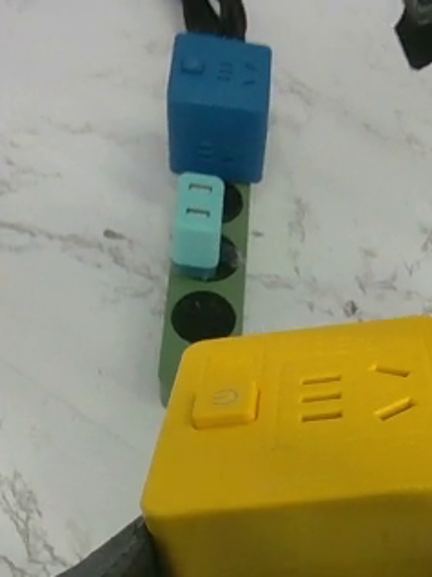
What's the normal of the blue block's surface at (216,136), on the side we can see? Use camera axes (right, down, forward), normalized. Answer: [-0.08, 0.80, -0.59]
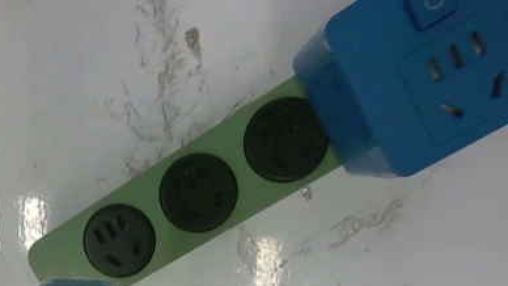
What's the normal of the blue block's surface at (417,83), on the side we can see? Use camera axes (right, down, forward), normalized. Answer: [0.10, -0.02, -1.00]
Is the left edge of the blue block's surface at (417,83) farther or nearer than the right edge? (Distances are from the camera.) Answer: Nearer
